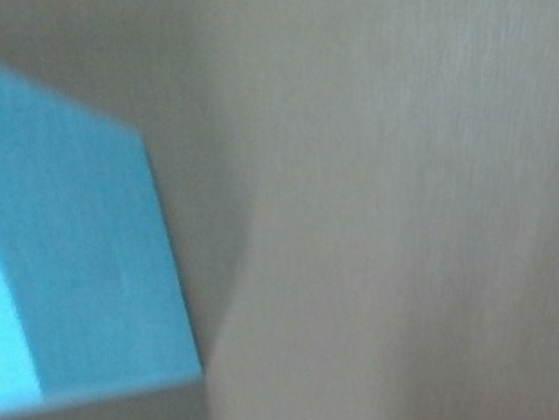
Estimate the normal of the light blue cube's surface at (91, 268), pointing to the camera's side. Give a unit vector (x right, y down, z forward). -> [0.92, -0.23, -0.32]
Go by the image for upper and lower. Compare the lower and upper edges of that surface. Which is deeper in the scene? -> The upper edge
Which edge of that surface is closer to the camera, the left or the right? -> The left edge
